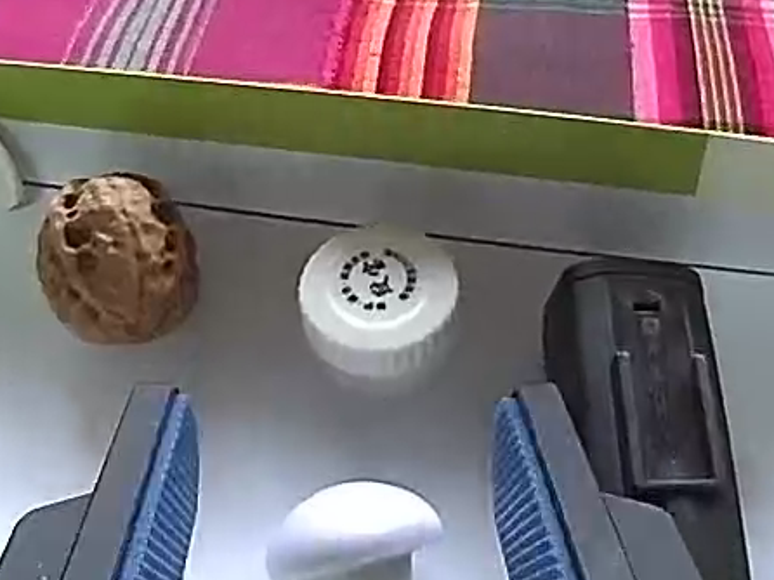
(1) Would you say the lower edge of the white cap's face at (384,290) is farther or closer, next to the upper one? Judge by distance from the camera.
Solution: closer
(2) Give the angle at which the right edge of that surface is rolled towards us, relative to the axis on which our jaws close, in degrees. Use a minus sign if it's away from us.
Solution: 6
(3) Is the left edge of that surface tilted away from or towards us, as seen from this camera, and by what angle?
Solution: away by 4 deg
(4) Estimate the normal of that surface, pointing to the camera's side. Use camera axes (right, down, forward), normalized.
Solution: x=-0.06, y=-0.55, z=-0.83
